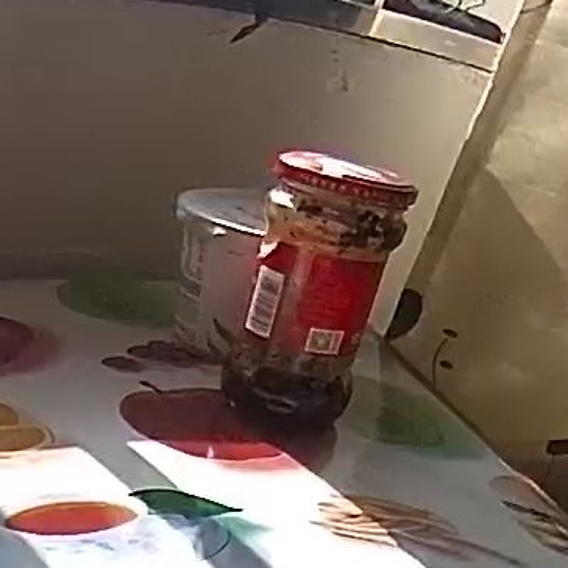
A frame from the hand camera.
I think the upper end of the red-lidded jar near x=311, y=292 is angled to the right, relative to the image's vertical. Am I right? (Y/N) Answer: Y
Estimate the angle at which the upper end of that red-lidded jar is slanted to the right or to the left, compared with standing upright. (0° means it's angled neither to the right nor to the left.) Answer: 0°
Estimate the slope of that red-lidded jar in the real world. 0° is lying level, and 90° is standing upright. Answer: 89°
